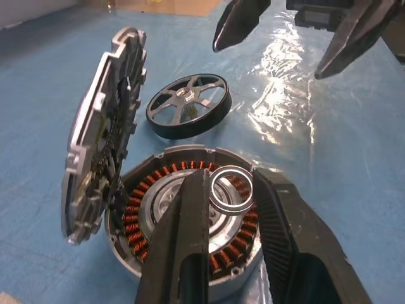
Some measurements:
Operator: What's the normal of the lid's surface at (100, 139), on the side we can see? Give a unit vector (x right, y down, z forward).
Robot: (0.95, 0.27, 0.17)
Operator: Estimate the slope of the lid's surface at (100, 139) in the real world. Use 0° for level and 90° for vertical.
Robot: 70 degrees.
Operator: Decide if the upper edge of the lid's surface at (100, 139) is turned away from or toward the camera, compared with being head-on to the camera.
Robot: Toward.
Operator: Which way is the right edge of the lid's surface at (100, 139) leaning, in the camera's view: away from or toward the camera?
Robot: Away.
